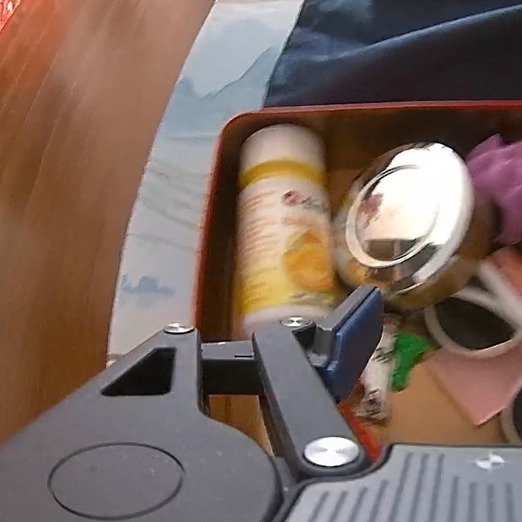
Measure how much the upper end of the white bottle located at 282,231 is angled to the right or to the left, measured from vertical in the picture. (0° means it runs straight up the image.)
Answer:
0 degrees
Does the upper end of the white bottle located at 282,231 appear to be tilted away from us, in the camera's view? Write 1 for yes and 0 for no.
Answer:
1
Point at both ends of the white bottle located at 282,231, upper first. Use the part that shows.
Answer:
285,123 and 285,338
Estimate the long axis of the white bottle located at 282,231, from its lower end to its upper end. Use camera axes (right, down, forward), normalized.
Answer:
x=0.02, y=-0.90, z=0.44
